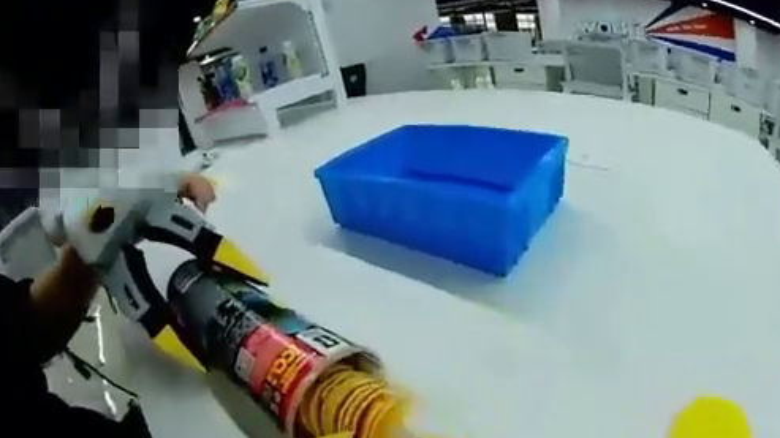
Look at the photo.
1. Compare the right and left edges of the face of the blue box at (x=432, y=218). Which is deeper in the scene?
left
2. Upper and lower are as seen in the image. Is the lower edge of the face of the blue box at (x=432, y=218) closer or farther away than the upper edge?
farther away
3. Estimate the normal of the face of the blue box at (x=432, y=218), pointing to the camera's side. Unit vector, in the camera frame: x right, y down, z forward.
[-0.62, 0.54, -0.57]
